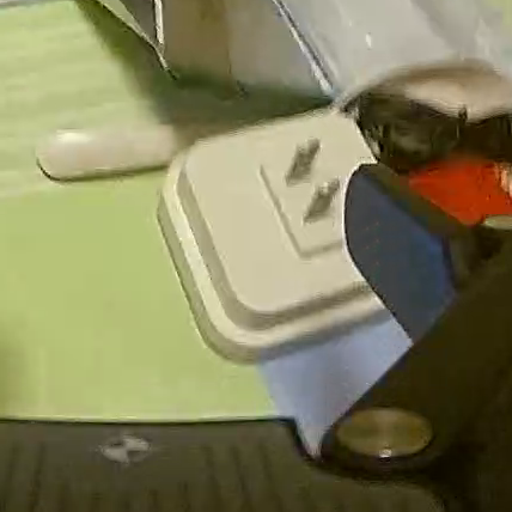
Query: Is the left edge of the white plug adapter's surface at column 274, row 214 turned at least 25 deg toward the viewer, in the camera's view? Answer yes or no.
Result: no
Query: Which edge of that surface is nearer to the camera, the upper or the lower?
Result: lower
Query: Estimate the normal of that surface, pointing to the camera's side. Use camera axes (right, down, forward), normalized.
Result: x=0.23, y=-0.38, z=-0.90
